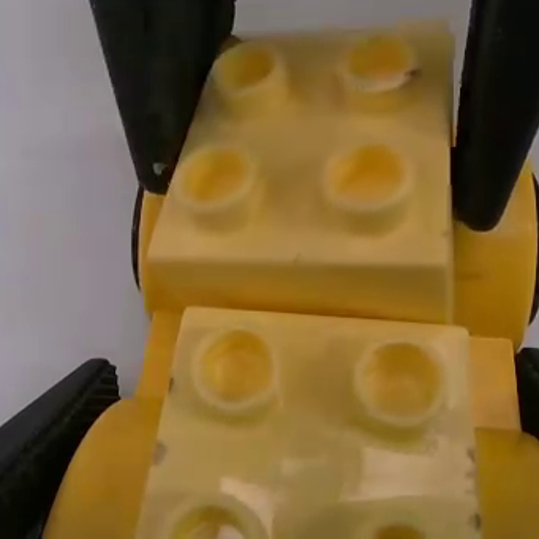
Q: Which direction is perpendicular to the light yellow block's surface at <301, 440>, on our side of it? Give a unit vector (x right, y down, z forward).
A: [-0.11, -0.41, -0.91]
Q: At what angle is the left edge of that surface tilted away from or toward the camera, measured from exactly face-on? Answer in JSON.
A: {"direction": "away", "degrees": 4}
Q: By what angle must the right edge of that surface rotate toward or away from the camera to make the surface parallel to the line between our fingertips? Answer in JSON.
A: {"turn": "away", "degrees": 3}
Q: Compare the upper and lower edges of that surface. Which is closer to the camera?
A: lower
